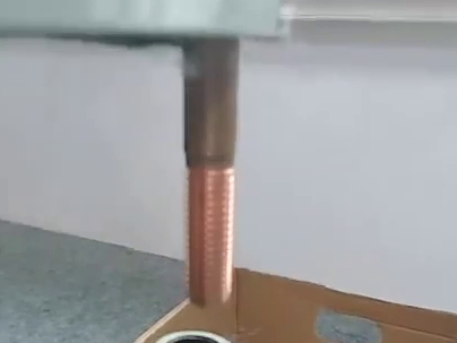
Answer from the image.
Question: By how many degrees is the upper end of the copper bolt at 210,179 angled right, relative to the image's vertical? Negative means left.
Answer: 1

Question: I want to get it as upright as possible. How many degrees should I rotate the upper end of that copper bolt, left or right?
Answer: 0°

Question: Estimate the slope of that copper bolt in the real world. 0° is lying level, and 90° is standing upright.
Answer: 89°

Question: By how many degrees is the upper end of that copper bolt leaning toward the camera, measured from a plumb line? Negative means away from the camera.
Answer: -1

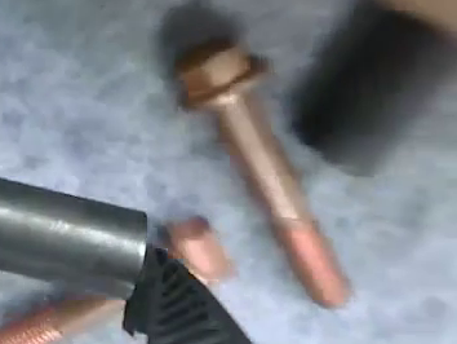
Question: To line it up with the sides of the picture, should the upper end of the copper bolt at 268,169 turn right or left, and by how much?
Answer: turn it right by 27°

